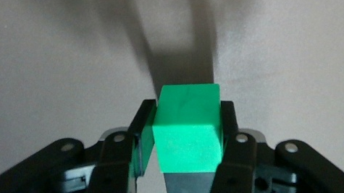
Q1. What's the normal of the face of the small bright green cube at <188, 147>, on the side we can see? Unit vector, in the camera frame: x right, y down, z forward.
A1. x=-0.14, y=0.55, z=-0.82

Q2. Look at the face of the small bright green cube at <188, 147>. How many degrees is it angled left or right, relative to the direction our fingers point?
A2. 2 deg left

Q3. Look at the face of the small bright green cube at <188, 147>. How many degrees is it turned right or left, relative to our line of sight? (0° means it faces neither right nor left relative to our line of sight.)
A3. 7 deg left

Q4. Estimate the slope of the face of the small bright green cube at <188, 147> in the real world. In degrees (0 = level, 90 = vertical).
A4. 8 deg

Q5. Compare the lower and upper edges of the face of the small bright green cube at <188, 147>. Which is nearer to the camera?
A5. The upper edge

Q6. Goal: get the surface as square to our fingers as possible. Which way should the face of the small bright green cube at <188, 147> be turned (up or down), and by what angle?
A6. Turn it 14 deg up

